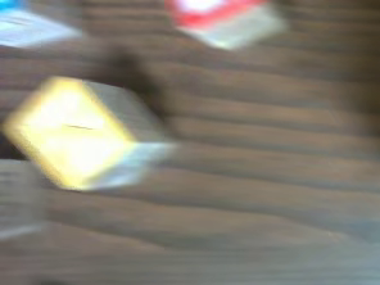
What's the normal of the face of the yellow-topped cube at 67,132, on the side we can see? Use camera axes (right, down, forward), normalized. x=-0.42, y=0.01, z=-0.91
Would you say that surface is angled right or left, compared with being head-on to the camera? left
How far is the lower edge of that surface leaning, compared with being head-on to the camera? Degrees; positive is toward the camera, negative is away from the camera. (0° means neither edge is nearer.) -1
